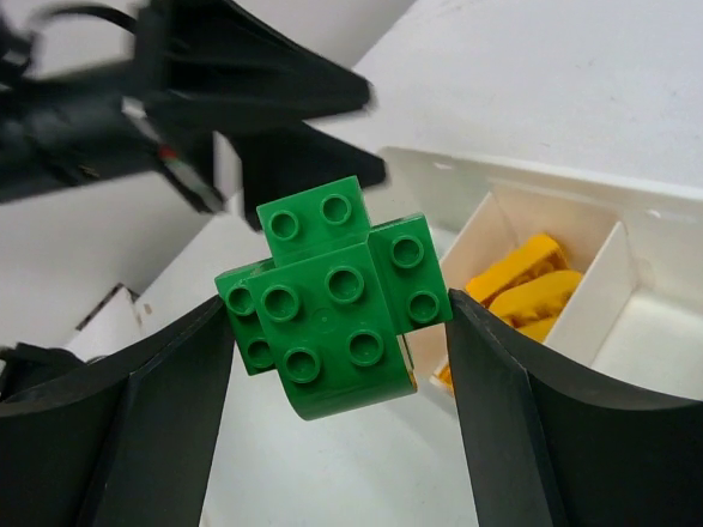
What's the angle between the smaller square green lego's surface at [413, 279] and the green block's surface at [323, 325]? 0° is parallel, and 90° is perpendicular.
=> 8°
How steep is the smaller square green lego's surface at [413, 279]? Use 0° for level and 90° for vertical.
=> 53°
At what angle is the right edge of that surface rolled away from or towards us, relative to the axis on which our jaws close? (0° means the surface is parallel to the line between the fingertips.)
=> 3° away
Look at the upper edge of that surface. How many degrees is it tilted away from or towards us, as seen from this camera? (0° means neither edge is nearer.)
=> 3° towards
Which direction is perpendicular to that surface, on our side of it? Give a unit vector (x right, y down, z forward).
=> (0.03, 0.02, -1.00)
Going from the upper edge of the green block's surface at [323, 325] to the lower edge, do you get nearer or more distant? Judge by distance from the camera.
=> more distant
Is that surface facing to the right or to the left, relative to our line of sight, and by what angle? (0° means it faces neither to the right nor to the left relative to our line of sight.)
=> 6° left
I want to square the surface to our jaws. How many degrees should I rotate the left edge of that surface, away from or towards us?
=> turn it 1° towards us
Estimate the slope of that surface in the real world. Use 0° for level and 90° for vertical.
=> 55°
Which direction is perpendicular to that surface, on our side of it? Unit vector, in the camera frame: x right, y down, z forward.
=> (-0.04, 0.14, -0.99)
